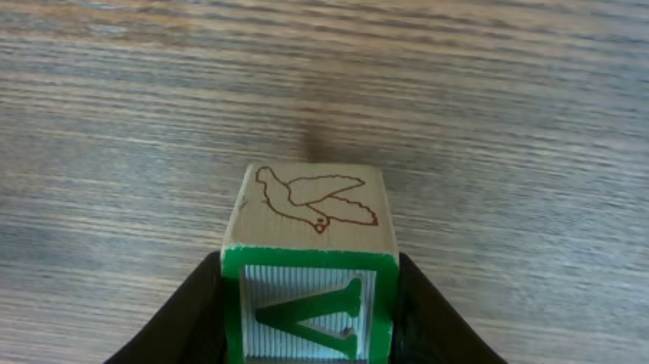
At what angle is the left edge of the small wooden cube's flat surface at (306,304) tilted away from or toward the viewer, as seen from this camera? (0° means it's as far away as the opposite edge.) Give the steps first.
Normal (right, down, forward): x=-0.01, y=0.41, z=-0.91
Result: 4° away from the viewer
